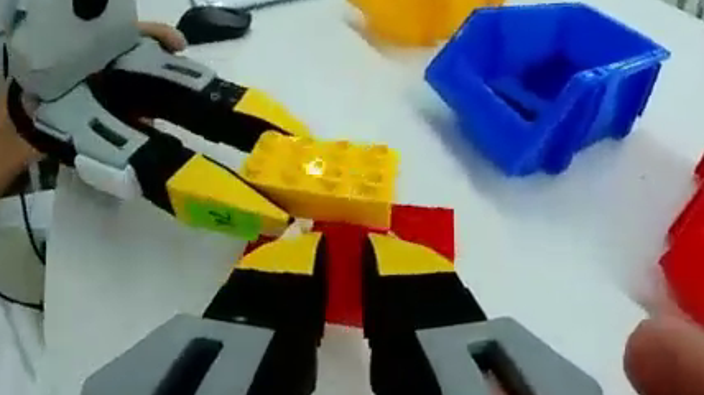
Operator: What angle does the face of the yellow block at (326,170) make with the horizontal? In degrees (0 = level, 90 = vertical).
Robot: 5°
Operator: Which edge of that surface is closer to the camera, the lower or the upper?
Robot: The lower edge
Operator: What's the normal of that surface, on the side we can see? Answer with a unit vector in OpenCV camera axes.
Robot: [-0.03, -0.56, -0.83]
